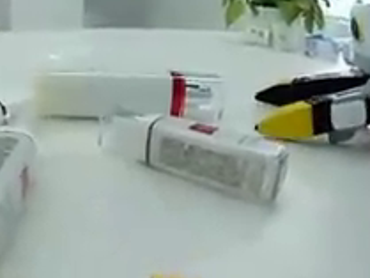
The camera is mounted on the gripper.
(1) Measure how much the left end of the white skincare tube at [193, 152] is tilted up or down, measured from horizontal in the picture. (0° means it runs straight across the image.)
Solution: Up by 15°.
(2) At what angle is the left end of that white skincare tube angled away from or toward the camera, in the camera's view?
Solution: Away by 23°.
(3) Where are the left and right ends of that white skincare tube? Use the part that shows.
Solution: [101, 127] and [284, 177]
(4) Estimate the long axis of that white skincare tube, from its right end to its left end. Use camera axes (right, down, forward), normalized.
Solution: [-0.89, -0.22, 0.40]
